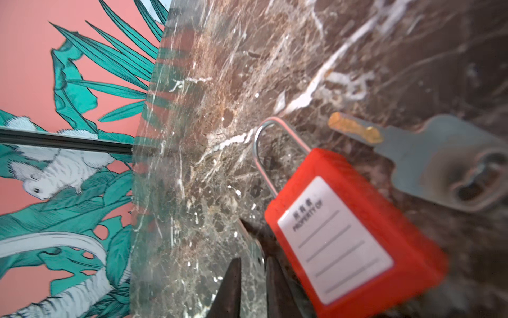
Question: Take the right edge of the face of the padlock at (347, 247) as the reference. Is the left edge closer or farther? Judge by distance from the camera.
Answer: farther

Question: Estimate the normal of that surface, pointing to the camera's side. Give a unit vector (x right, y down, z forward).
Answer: x=-0.75, y=-0.10, z=-0.65

